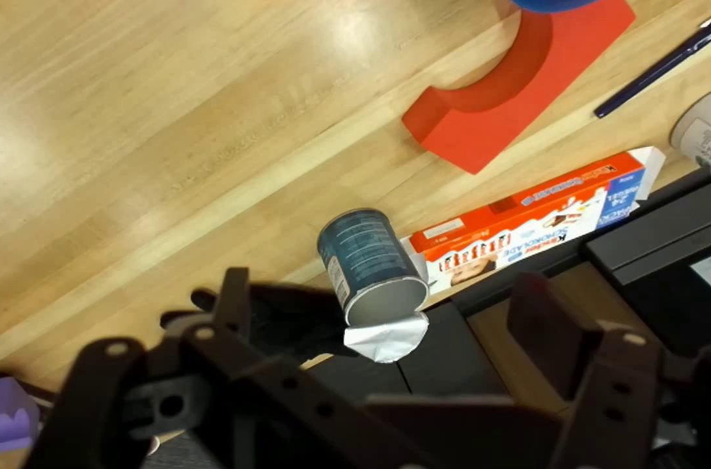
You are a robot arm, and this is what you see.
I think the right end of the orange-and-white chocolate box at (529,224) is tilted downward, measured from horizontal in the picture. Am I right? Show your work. Ends: right (669,164); left (415,272)
Result: No
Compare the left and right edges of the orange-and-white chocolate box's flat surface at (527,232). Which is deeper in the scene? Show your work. Normal (right, down, forward): [0.34, 0.68, -0.65]
Result: The right edge
